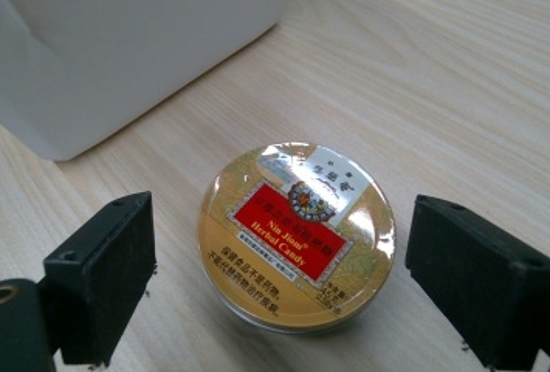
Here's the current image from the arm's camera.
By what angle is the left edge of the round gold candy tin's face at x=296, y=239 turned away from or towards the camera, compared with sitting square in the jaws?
4° away
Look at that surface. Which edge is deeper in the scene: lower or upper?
upper
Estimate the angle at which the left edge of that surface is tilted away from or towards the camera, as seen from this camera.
5° towards
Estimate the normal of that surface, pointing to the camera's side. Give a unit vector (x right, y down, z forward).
[0.01, -0.49, -0.87]
